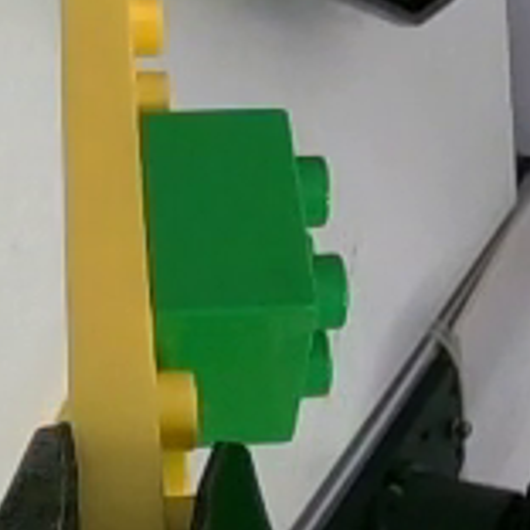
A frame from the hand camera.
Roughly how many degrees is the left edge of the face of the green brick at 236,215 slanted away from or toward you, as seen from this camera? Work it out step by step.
Normal (right, down, forward): [0.05, -0.56, -0.83]
Result: Toward by 2 deg
